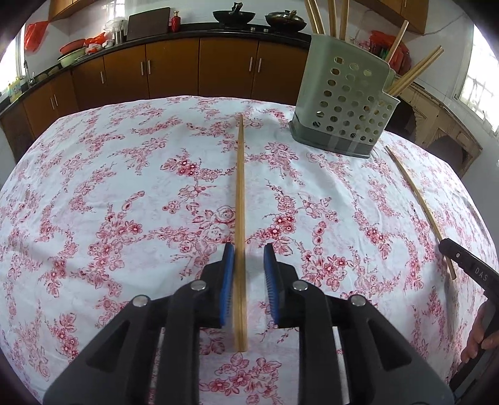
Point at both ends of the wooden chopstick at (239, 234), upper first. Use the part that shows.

(241, 115) and (240, 351)

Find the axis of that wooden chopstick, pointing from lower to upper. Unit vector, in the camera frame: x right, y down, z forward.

x=-0.02, y=-0.78, z=0.63

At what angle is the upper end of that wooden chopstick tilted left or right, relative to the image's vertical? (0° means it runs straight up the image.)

0 deg

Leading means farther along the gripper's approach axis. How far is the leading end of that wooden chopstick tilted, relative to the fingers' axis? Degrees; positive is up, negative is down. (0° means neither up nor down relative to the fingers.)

36

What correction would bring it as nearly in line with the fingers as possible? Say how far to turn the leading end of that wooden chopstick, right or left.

Turn it 1 deg right

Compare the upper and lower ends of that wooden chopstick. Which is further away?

The upper end

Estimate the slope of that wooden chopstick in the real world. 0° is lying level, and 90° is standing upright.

0 deg

